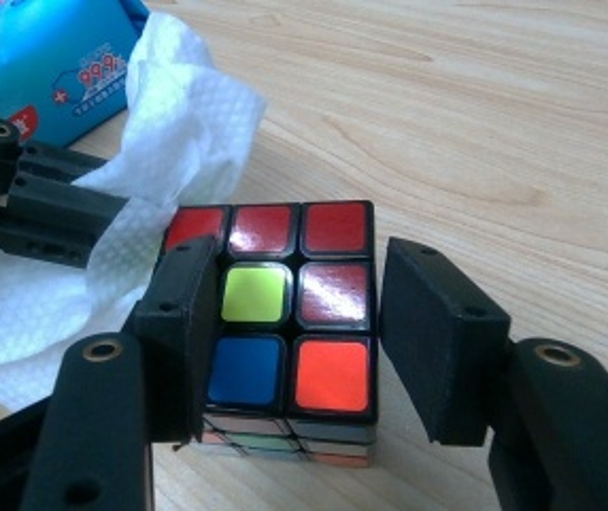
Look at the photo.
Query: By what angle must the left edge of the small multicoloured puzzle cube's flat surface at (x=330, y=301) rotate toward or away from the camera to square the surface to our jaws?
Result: turn it 10° toward the camera
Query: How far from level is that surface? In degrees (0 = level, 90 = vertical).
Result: 3°
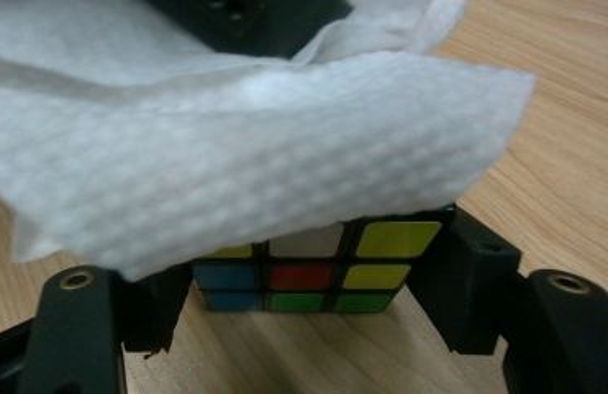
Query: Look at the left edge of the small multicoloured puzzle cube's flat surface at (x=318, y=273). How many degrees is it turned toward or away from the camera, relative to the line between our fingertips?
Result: 0°
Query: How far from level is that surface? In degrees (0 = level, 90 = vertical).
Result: 84°
